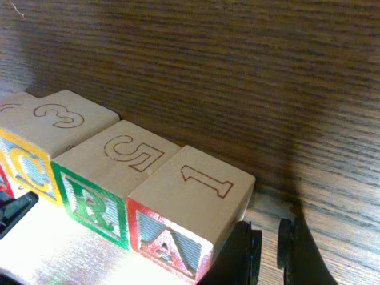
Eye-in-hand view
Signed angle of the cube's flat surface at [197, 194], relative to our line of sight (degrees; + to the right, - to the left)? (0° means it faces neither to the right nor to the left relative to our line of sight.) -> 5
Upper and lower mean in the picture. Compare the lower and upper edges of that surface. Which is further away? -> upper
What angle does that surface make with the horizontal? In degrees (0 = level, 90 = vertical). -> 87 degrees
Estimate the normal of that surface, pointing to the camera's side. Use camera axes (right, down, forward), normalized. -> (0.06, -0.75, -0.66)
